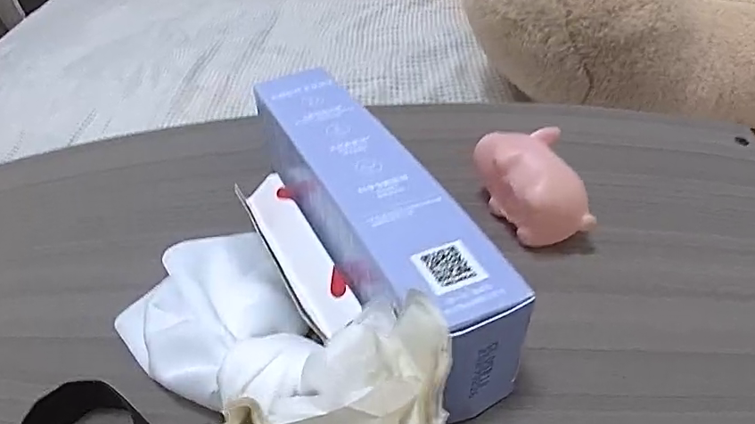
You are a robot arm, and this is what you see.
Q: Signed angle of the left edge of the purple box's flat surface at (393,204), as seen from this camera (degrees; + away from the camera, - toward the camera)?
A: 4
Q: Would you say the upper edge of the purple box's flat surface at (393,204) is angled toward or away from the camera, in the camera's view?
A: away from the camera
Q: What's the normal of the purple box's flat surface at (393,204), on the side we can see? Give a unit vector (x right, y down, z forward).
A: (-0.06, -0.76, -0.65)
